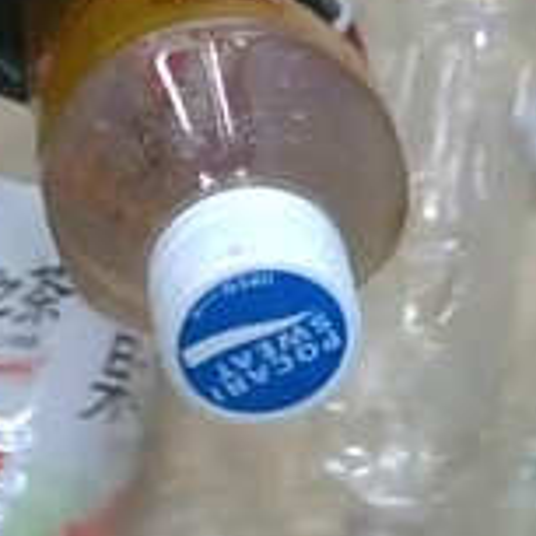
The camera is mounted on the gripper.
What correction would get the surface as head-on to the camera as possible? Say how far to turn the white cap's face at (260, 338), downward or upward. turn it 33° upward
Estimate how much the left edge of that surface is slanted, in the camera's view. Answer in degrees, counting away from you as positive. -8
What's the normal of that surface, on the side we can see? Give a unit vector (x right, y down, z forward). [0.12, 0.50, -0.86]
